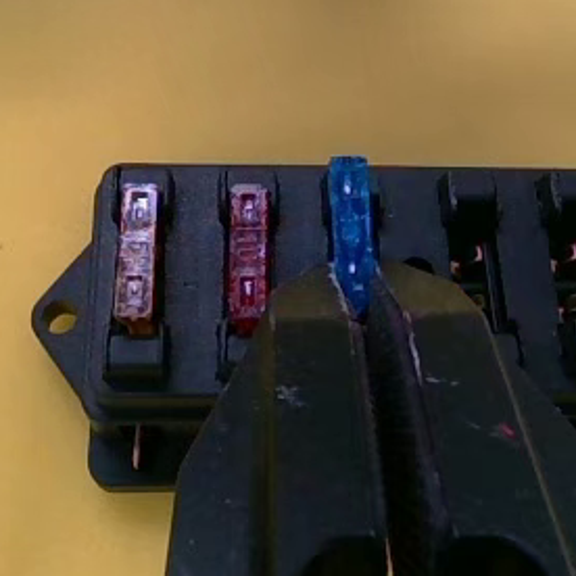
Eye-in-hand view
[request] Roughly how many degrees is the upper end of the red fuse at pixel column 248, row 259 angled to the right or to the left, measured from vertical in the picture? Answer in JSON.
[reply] {"direction": "right", "degrees": 3}
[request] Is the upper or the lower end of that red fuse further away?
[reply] the upper end
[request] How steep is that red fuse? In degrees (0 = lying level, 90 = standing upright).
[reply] 2 degrees
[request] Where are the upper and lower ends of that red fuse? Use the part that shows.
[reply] column 252, row 185 and column 245, row 335
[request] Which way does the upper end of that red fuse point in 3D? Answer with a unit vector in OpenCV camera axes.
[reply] x=0.03, y=-0.95, z=0.30
